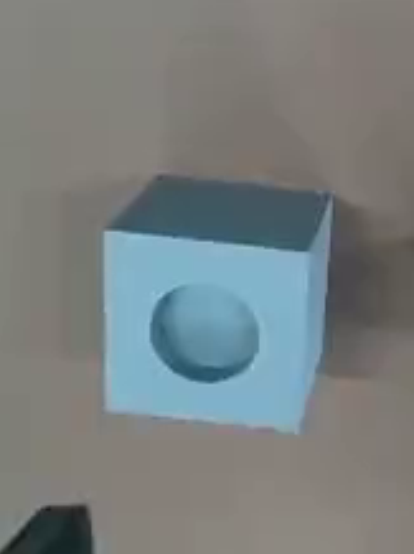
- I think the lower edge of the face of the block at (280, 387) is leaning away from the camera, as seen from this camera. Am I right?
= yes
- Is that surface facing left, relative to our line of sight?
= yes
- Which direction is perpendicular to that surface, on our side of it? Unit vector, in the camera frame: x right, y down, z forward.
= x=-0.25, y=0.38, z=-0.89
